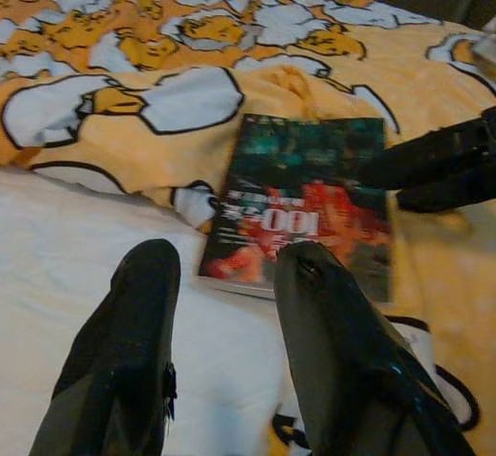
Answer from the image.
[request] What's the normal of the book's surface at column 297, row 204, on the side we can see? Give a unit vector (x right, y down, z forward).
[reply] x=-0.06, y=-0.60, z=-0.80
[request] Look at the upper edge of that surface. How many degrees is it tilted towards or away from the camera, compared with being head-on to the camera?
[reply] 40° away.
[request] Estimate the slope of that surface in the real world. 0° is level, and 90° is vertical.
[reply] 10°.
